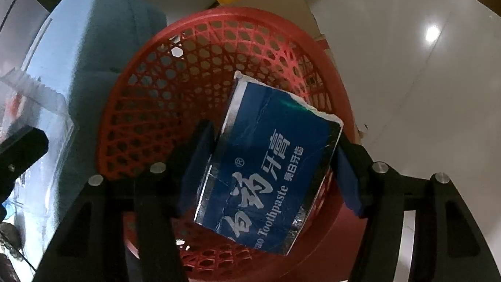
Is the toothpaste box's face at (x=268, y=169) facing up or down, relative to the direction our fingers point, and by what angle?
29° up
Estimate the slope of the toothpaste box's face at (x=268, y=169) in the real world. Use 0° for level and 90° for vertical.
19°
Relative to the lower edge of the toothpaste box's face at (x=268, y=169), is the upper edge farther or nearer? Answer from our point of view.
Nearer
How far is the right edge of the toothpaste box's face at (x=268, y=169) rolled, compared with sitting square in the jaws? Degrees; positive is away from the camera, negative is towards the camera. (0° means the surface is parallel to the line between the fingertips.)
-6
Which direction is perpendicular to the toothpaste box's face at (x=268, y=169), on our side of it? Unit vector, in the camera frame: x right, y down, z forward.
[-0.16, 0.09, -0.98]
